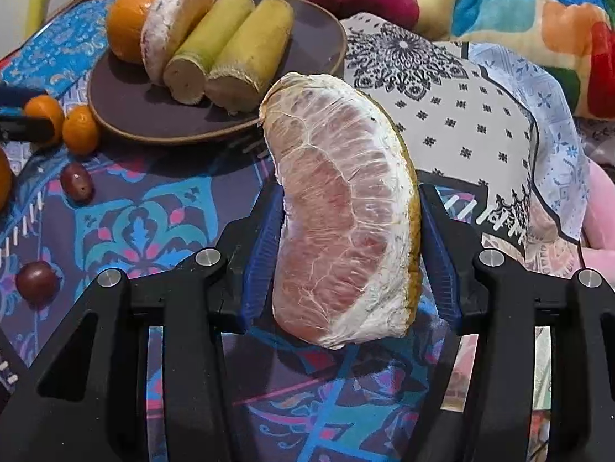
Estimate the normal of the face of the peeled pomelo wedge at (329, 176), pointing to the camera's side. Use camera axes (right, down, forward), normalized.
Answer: x=-0.43, y=-0.26, z=-0.87
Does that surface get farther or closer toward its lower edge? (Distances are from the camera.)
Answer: Closer.
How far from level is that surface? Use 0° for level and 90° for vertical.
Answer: 22 degrees.
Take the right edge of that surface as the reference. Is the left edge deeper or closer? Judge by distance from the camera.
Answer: Deeper.
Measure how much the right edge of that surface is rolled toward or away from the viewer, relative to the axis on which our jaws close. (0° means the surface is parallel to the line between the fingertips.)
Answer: 20 degrees toward the viewer.
